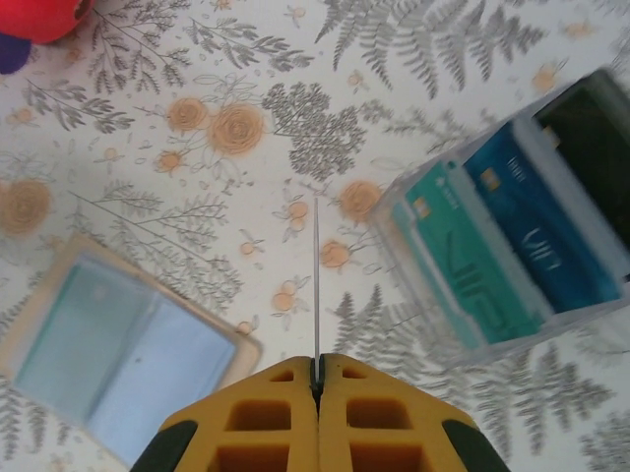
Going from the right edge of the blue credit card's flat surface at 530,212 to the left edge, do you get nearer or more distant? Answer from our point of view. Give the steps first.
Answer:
Normal (right, down, forward): (-0.79, 0.27, -0.56)
Result: More distant
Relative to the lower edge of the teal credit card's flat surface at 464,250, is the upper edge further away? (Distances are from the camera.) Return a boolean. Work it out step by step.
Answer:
Normal (right, down, forward): (-0.81, 0.30, -0.50)
Result: False
